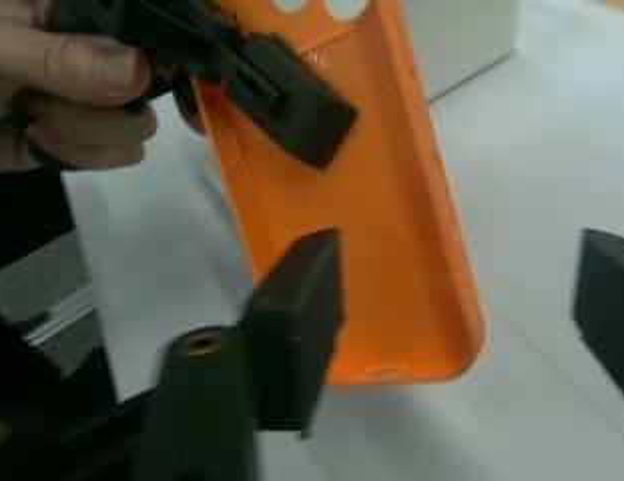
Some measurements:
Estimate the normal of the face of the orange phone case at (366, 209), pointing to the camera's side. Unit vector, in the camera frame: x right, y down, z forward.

(-0.62, 0.25, -0.74)

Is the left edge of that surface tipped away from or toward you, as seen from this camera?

away

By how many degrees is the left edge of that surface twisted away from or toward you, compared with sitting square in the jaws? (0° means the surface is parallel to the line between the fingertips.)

25 deg away

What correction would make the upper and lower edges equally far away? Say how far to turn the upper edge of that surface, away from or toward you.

turn it 13 deg away from me

